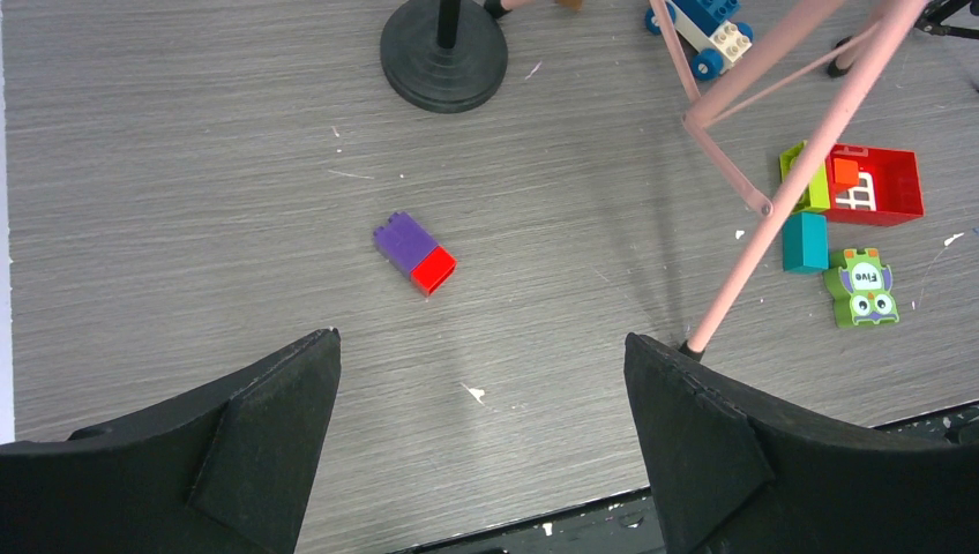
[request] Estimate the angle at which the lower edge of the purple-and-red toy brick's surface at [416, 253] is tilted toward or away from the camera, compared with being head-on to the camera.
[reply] Toward the camera by 14 degrees.
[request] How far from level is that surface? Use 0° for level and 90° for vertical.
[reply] 2 degrees.
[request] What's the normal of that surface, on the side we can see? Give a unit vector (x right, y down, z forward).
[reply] [0.12, -0.19, -0.97]
